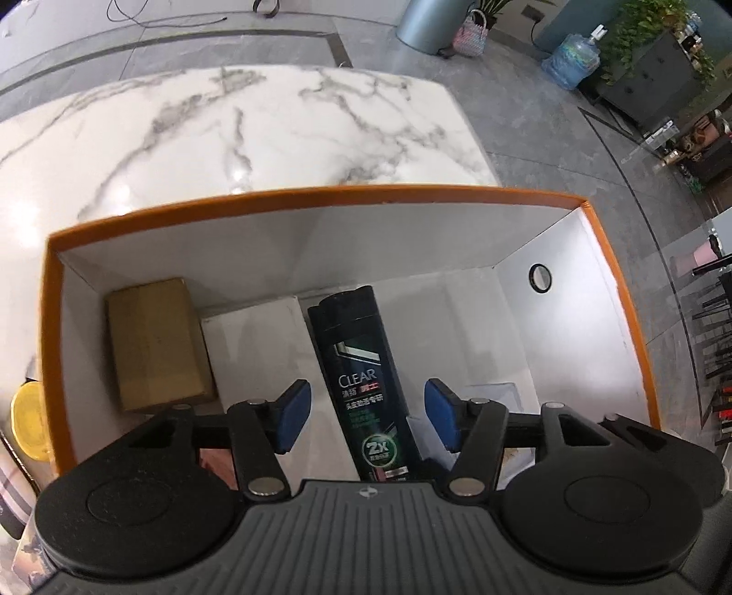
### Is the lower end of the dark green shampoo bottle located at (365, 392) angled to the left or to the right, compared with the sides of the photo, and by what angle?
18 degrees to the right

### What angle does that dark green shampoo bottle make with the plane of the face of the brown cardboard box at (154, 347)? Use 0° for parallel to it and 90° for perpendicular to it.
0 degrees

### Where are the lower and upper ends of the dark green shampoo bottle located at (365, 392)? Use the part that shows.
(397, 489) and (335, 293)

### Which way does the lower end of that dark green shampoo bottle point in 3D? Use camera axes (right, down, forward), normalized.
(0.30, 0.92, -0.23)

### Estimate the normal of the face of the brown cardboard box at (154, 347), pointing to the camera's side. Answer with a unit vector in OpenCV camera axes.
(0.38, -0.33, -0.86)

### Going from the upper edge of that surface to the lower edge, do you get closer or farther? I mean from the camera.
Closer

